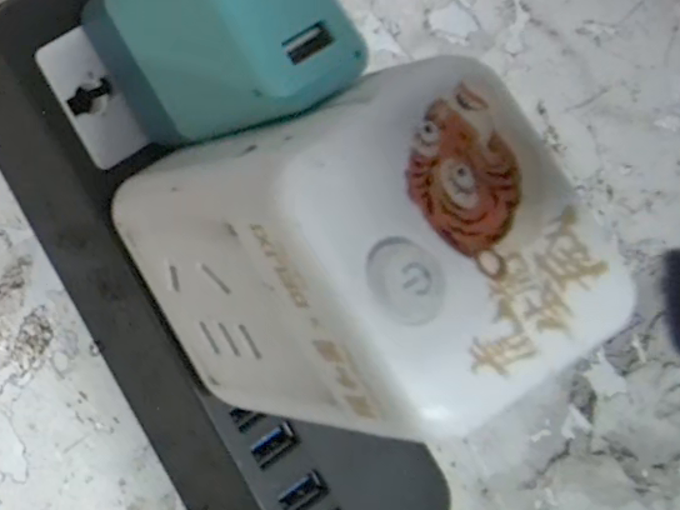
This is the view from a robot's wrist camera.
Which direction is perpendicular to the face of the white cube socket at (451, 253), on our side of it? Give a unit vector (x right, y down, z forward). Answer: [0.52, -0.13, -0.84]
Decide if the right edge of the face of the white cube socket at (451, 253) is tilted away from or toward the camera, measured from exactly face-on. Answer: Away.
